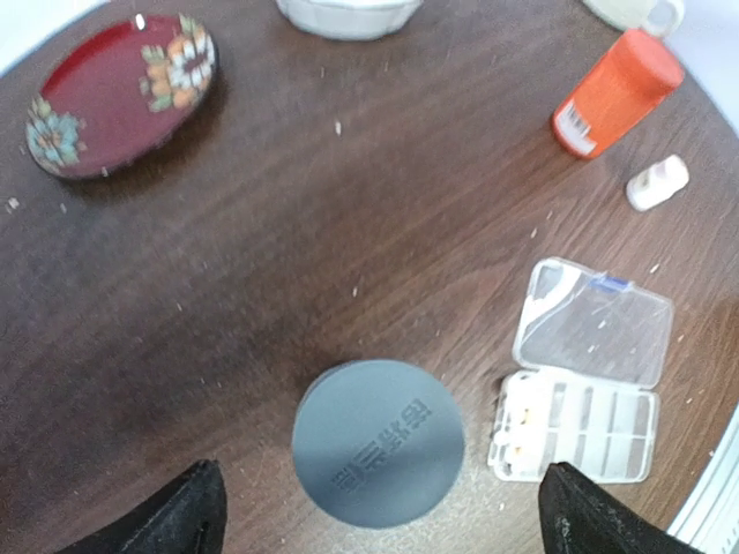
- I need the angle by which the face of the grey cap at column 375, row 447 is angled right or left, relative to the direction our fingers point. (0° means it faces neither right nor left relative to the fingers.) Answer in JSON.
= {"direction": "right", "degrees": 13}
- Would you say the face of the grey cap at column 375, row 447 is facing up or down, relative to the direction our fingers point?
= Up
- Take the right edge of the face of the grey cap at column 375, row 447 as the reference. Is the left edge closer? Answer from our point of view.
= Yes
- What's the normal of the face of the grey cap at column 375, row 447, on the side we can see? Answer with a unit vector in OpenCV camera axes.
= [0.14, -0.25, -0.96]
